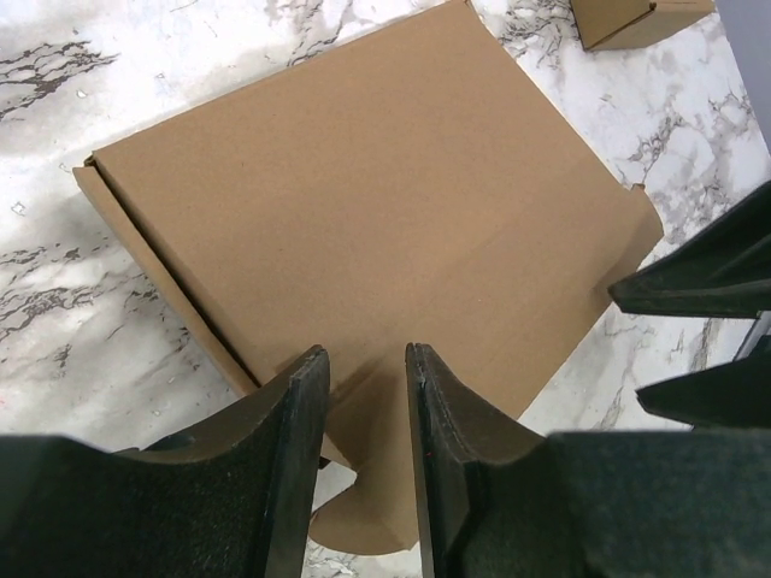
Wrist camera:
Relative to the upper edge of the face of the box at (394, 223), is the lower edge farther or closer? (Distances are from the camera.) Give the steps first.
Normal (right, down, forward): (0.35, -0.32, -0.88)
Result: Closer.

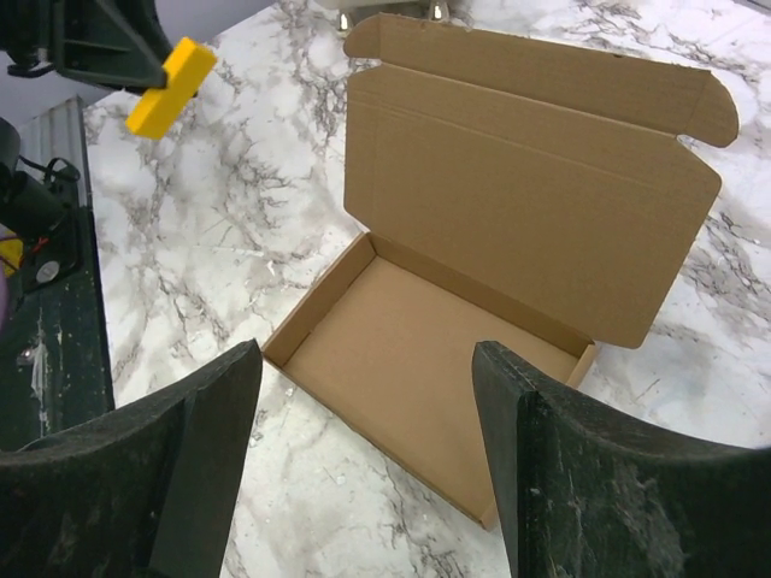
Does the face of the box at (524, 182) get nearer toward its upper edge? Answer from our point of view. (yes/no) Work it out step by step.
Normal (right, down, forward): (-0.66, 0.39, -0.64)
Result: Yes.

